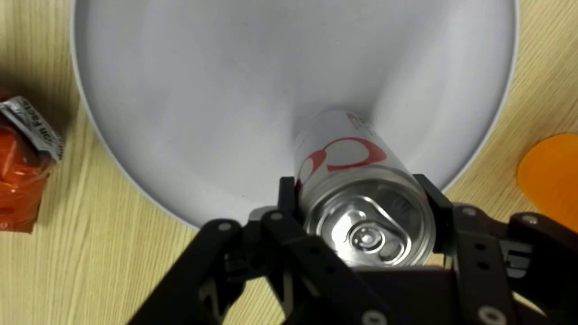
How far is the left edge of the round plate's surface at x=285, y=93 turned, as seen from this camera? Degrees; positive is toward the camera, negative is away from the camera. 0
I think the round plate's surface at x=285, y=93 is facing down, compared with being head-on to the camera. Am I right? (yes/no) Yes.
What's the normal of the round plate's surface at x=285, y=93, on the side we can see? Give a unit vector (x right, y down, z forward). (0.01, 0.48, -0.88)
